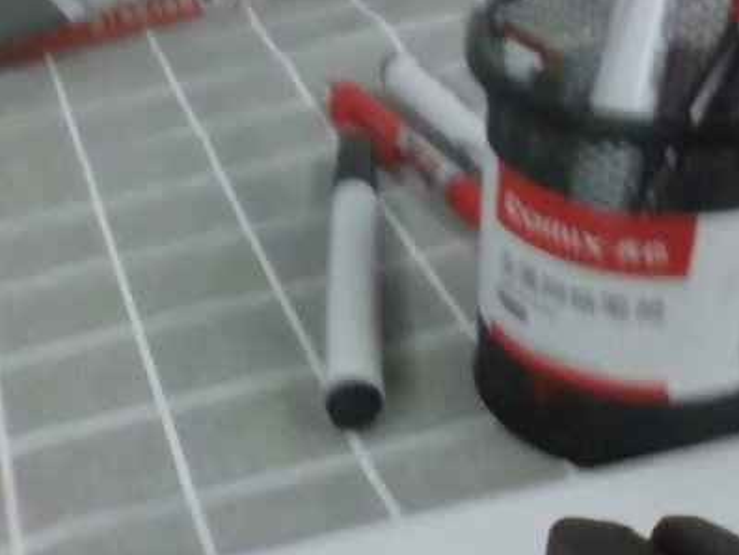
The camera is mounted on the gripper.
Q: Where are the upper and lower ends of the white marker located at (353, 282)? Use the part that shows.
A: (353, 133) and (354, 427)
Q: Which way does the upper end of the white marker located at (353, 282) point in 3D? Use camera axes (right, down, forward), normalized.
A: x=-0.02, y=-0.59, z=0.80
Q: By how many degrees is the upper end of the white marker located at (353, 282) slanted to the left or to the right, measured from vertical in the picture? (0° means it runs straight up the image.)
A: 0 deg
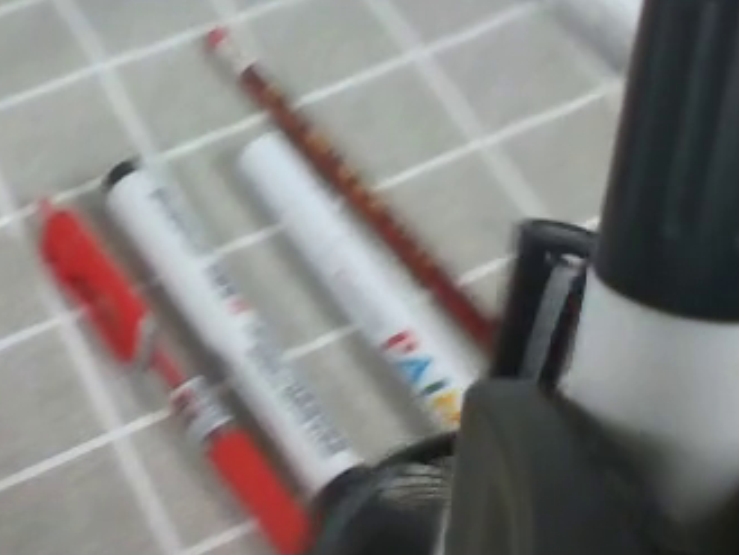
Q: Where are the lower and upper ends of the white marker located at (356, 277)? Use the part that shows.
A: (466, 418) and (251, 142)
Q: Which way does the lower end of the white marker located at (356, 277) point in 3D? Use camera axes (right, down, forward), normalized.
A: x=0.57, y=0.74, z=-0.35
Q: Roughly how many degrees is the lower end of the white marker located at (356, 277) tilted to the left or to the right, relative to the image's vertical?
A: 38 deg to the right
